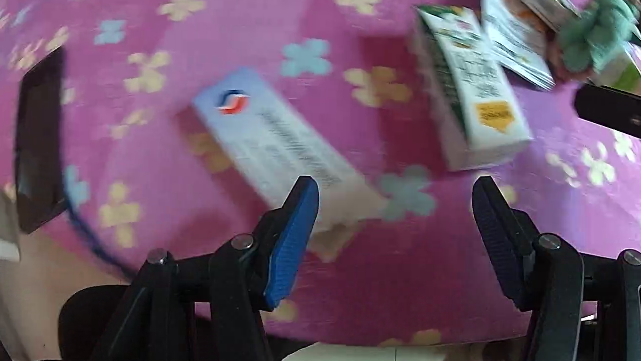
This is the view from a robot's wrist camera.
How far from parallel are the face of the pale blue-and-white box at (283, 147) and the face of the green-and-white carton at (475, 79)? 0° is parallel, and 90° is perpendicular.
2°

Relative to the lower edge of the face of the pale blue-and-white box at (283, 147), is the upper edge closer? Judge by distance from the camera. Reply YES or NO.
NO

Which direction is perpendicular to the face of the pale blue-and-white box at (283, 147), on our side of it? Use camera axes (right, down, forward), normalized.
[0.01, -0.29, -0.96]

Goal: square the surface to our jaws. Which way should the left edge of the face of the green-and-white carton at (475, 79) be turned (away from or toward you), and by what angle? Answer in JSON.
{"turn": "away", "degrees": 13}

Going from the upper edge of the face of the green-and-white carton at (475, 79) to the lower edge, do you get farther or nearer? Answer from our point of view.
nearer

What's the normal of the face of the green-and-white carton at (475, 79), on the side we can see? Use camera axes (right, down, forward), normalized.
[0.03, -0.31, -0.95]

